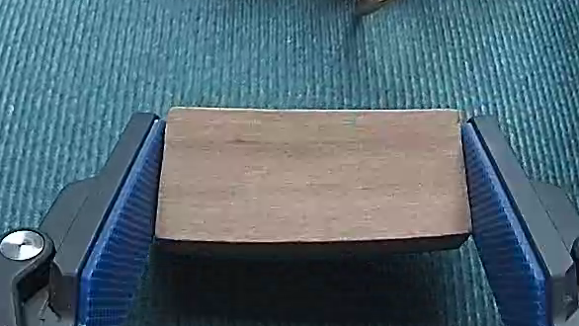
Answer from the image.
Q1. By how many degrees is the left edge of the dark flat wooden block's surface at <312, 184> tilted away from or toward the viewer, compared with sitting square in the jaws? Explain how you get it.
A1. Normal (right, down, forward): [0.03, -0.34, -0.94]
Line between the fingertips: [1.00, 0.01, -0.02]
Result: 3 deg toward the viewer.

